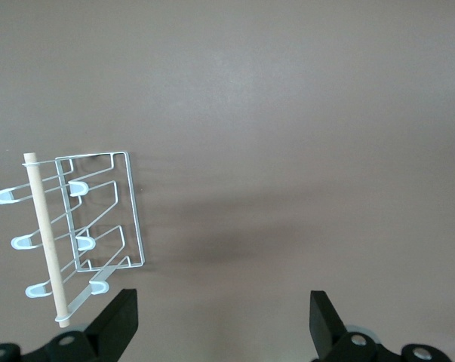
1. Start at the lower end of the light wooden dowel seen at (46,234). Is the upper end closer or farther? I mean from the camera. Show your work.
Ends: upper (29,153); lower (63,317)
Axis, lower to upper (right, down, forward): x=-0.06, y=-0.98, z=-0.20
Result: Closer.
